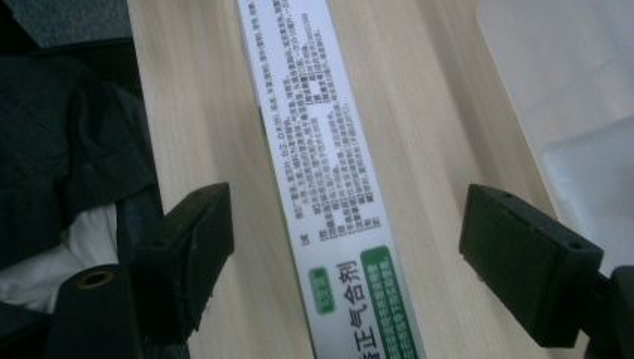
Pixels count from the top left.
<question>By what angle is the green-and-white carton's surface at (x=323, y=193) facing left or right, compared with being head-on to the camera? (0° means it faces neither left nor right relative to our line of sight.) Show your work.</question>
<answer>Normal (right, down, forward): x=0.07, y=-0.18, z=-0.98
Result: 5° right</answer>
